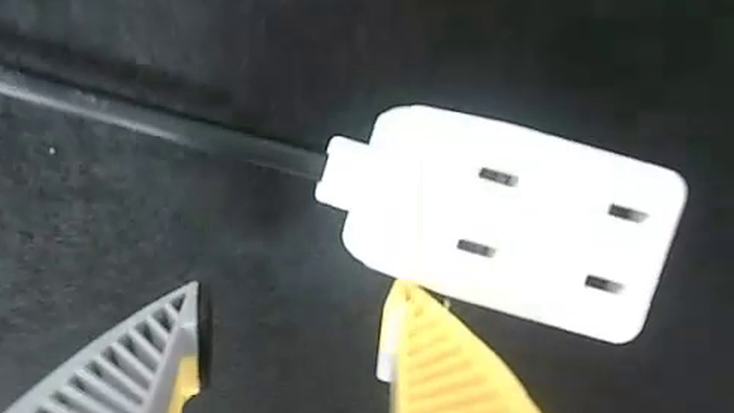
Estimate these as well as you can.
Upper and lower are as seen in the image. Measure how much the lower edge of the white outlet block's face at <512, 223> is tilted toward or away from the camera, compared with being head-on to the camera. away by 18 deg
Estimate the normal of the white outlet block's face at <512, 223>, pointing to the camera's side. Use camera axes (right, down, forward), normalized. x=-0.03, y=0.28, z=-0.96
